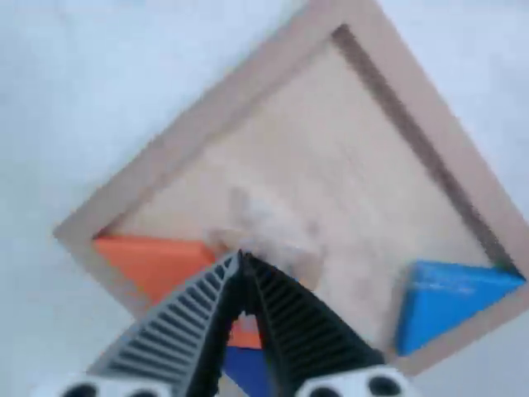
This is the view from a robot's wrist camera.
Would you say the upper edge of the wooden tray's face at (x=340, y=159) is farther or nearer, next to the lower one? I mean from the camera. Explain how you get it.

Normal (right, down, forward): x=-0.04, y=0.29, z=-0.96
Result: Nearer.

